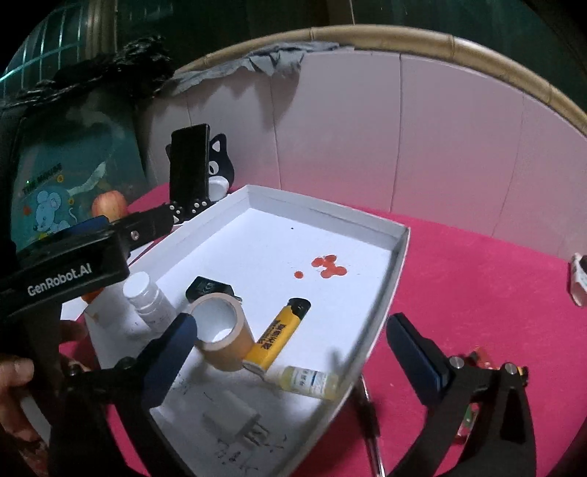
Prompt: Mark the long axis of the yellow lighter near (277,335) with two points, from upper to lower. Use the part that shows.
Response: (304,297) and (249,372)

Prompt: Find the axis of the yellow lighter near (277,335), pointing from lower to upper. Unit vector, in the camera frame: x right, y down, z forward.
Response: [0.47, -0.45, 0.76]

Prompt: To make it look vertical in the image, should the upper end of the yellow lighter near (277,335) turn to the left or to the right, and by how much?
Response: Turn it left by 36 deg

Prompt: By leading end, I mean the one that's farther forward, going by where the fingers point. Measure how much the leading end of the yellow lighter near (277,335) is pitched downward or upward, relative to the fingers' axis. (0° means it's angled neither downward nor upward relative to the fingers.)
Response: Up by 19 deg

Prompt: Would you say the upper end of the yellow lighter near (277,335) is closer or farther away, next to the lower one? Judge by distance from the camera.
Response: Farther away

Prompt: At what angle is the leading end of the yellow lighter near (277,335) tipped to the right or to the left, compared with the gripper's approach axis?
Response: Right by 30 deg

